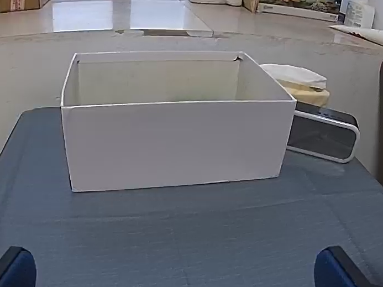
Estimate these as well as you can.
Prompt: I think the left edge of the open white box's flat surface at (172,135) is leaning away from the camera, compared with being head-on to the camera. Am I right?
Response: no

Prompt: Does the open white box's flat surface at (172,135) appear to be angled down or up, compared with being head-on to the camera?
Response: down

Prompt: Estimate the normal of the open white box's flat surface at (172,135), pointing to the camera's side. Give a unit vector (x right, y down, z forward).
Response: (0.22, 0.54, -0.81)

